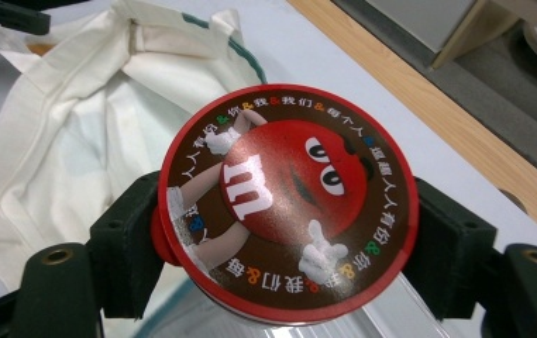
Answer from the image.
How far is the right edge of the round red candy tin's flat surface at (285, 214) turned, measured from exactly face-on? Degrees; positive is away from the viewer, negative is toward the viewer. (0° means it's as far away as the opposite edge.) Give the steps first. Normal (right, down, forward): [0.07, -0.43, -0.90]
Result: 7
